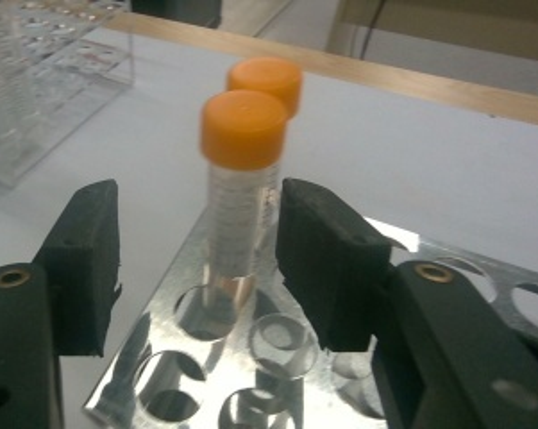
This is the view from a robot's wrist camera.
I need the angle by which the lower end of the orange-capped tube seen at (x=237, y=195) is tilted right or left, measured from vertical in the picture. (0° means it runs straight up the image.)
7 degrees left.

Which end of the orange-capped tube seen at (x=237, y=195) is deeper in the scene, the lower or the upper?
The lower end.

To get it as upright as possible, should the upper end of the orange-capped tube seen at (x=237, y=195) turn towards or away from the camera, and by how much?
Turn it 2 degrees towards the camera.

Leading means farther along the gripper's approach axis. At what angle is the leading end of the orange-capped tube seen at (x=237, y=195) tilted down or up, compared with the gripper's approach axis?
64 degrees down.

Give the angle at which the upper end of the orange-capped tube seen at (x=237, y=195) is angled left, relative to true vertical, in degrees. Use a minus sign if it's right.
3

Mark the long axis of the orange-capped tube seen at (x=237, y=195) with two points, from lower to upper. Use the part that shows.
(x=225, y=298) and (x=249, y=90)

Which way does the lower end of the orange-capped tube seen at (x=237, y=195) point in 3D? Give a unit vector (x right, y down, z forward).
(-0.14, 0.72, 0.68)

